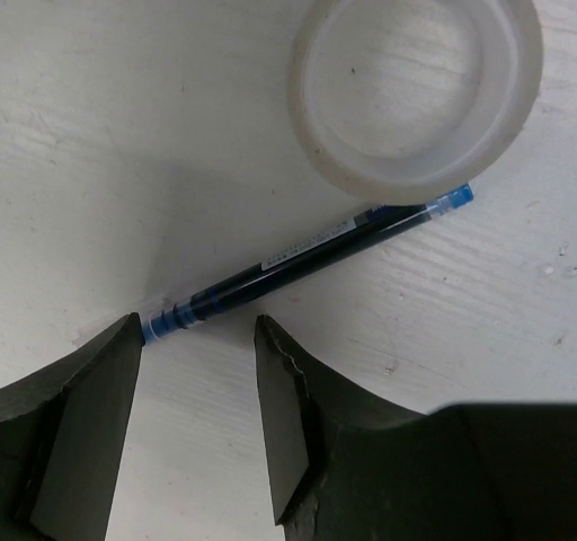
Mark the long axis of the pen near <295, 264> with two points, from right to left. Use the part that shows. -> <468, 185> and <142, 333>
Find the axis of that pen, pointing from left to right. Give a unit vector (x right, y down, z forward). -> x=0.87, y=-0.40, z=-0.28
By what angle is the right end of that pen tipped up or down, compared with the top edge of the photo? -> 24 degrees up
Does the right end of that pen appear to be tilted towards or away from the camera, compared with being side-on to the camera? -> towards the camera
